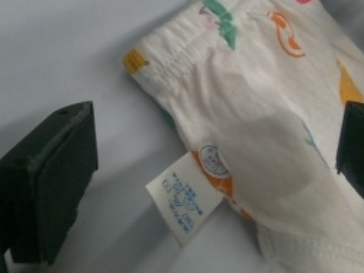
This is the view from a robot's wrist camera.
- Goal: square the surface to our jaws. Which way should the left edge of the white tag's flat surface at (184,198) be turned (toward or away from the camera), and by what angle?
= turn it 22 degrees away from the camera
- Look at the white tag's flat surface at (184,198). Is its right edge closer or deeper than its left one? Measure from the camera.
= deeper
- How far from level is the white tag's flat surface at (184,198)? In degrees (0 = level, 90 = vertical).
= 3 degrees
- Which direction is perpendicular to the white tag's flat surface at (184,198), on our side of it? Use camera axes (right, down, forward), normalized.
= x=0.35, y=-0.32, z=-0.88
